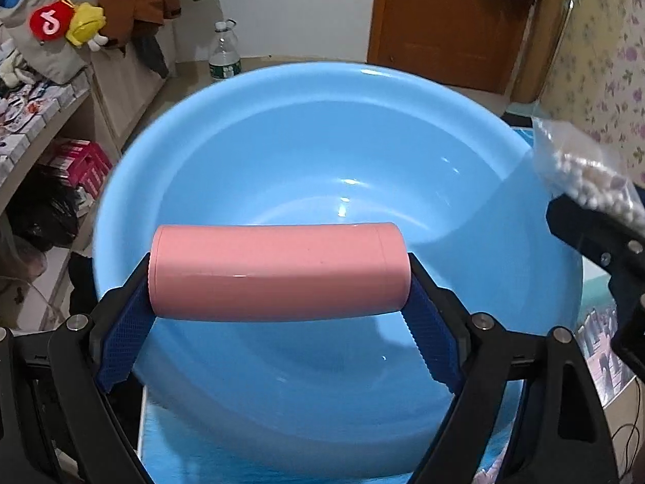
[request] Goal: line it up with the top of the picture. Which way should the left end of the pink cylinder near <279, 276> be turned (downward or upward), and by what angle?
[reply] Turn it 1 degree upward.
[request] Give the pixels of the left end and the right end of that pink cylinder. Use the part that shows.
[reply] <148, 271> and <410, 268>
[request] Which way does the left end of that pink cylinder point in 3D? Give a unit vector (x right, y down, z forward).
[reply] [-0.99, 0.02, -0.17]
